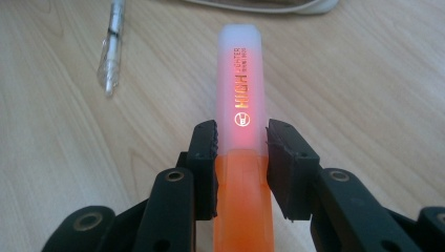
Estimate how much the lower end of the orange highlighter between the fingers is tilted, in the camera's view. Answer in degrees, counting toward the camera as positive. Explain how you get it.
Ends: lower (247, 251); upper (236, 24)
Axis, upper to lower (right, down, forward): [0.01, 0.90, -0.43]
Result: 29
